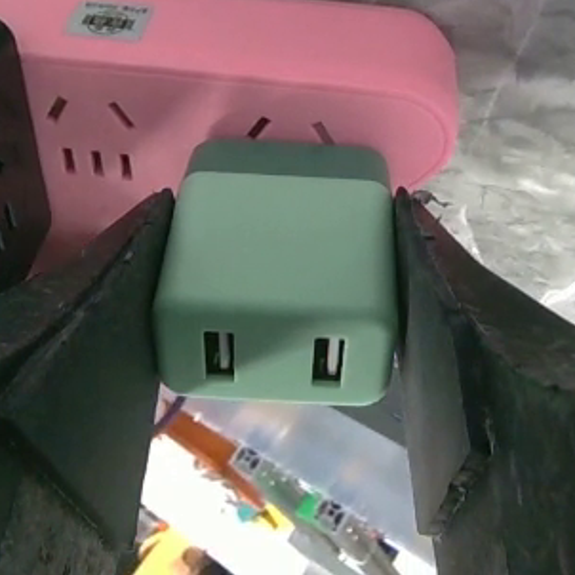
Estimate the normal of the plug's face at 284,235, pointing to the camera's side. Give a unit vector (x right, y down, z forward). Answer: [0.00, -0.59, -0.81]
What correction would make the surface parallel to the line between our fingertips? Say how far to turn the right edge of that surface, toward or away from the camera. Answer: Turn it 2 deg toward the camera.
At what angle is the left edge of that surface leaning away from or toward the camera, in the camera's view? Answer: 0 deg.
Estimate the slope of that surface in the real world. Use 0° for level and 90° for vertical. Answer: 78 deg.
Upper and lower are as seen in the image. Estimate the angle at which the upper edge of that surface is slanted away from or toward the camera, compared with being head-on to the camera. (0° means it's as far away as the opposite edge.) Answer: 40 deg away.
